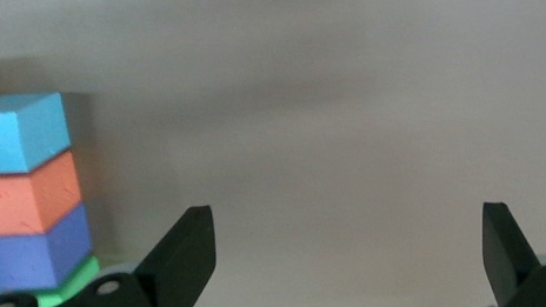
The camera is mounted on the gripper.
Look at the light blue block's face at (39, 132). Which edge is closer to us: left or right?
left
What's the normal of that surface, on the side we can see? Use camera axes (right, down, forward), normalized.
x=0.98, y=-0.03, z=-0.22
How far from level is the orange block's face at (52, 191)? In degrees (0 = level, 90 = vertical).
89°
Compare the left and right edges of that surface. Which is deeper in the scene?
right
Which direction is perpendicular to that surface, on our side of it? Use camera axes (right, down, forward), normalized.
x=0.97, y=-0.02, z=-0.26
